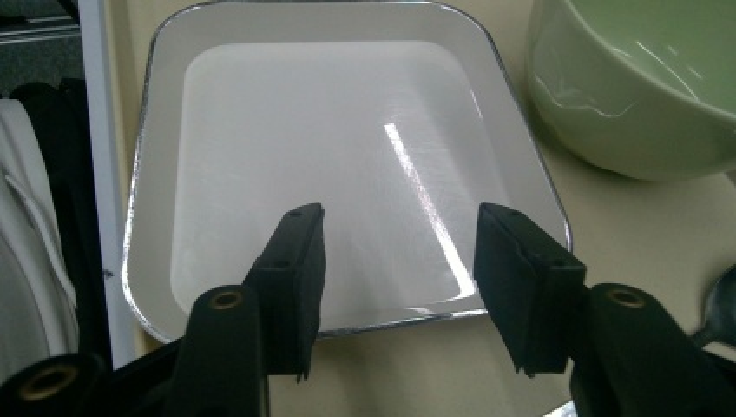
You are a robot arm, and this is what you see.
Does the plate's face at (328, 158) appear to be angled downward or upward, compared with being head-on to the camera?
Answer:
Upward.
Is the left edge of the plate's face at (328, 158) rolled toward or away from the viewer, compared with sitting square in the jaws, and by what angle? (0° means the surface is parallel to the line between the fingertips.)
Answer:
Toward the viewer by 5 degrees.
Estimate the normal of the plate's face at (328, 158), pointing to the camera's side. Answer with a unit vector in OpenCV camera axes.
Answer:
[0.10, -0.44, -0.89]
